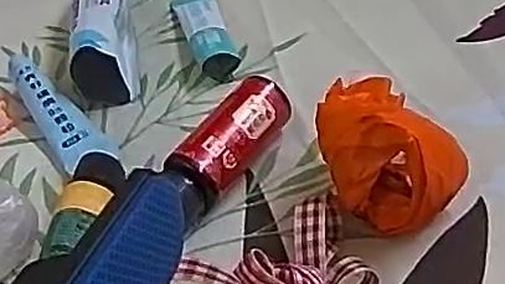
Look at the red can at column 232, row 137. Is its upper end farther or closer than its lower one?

farther

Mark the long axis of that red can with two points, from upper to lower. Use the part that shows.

column 278, row 86 and column 186, row 188

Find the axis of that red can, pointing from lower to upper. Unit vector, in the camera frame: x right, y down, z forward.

[0.55, -0.63, 0.55]

